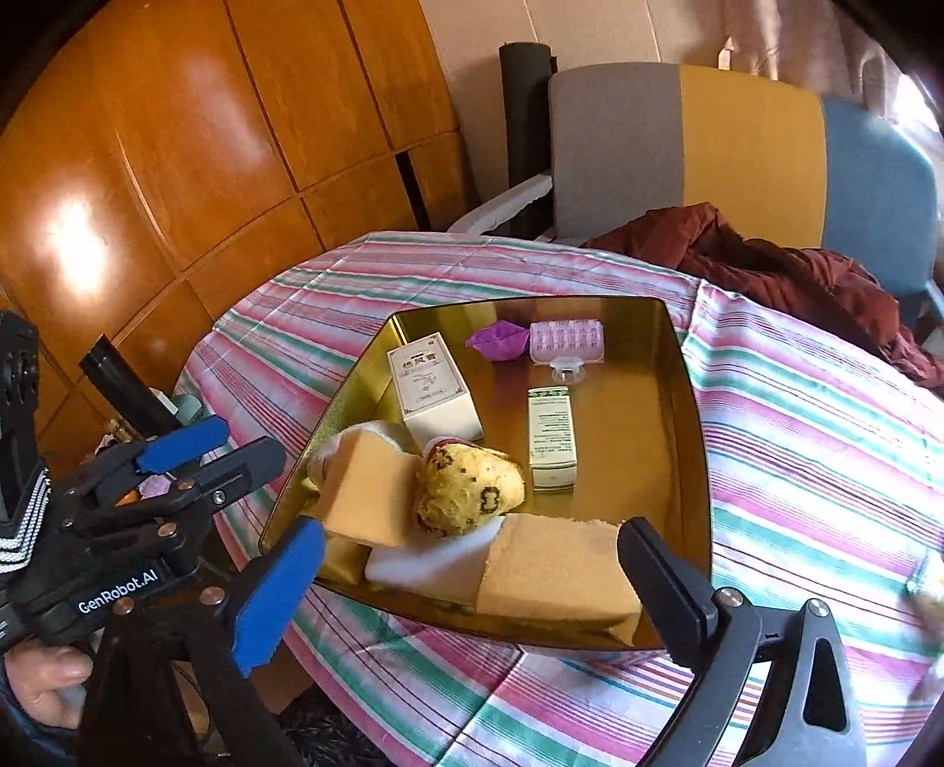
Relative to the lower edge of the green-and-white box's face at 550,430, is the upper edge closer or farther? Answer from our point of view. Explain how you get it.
Normal (right, down, forward): (-0.17, -0.74, -0.65)
Result: farther
